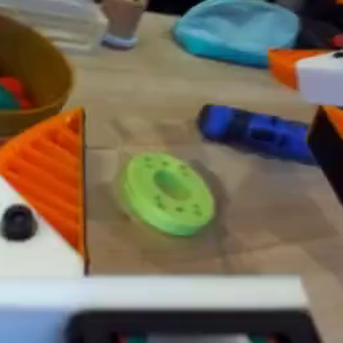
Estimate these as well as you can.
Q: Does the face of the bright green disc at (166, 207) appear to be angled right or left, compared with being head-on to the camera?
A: Right.
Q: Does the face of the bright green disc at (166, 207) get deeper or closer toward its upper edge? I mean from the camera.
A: Deeper.
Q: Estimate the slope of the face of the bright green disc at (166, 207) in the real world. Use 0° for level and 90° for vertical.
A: 1 degree.
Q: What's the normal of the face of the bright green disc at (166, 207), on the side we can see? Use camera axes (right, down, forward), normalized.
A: x=0.47, y=-0.67, z=-0.58
